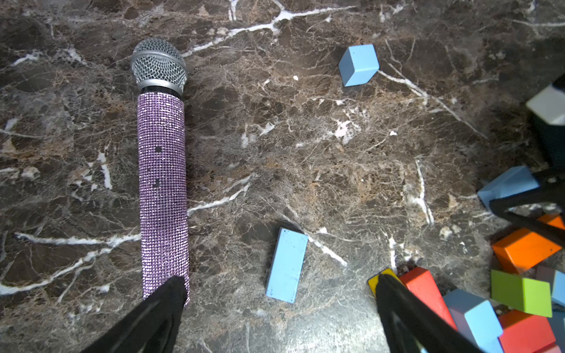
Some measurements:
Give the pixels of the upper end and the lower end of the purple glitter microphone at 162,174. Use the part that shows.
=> 158,38 and 166,309
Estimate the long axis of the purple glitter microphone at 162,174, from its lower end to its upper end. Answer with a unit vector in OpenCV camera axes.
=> x=-0.11, y=-0.99, z=0.10
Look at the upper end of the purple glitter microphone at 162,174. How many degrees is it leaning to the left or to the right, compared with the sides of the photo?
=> 2° left
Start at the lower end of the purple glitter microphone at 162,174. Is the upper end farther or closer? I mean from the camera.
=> farther
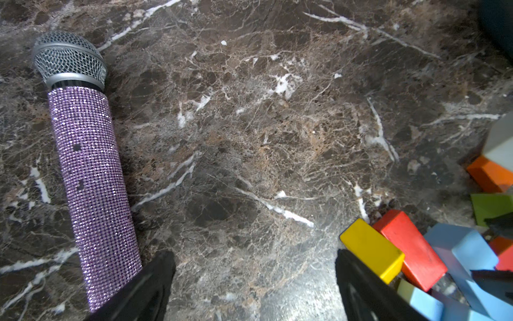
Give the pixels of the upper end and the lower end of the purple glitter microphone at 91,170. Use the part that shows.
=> 64,31 and 116,298
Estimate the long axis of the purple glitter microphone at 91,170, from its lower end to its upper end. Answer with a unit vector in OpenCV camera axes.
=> x=-0.31, y=-0.95, z=0.09
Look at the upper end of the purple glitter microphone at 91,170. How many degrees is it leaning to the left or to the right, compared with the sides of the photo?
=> 11° left
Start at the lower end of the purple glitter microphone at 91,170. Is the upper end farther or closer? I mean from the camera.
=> farther
